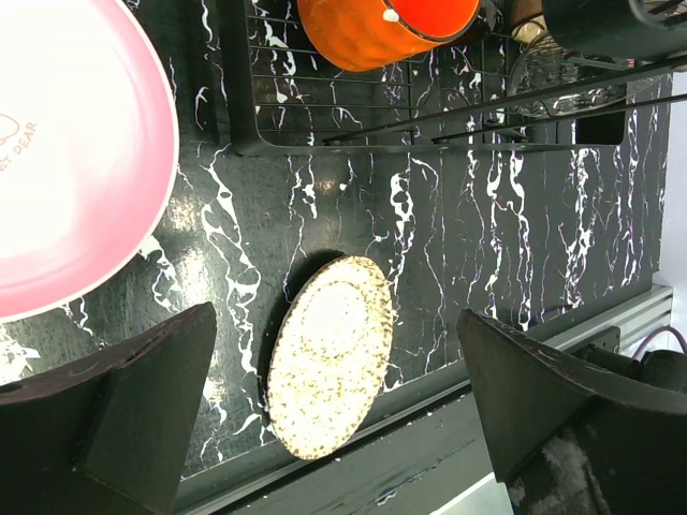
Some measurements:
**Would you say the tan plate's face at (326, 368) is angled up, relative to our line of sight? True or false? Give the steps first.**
Normal (right, down, forward): (0.54, 0.11, -0.83)
Result: false

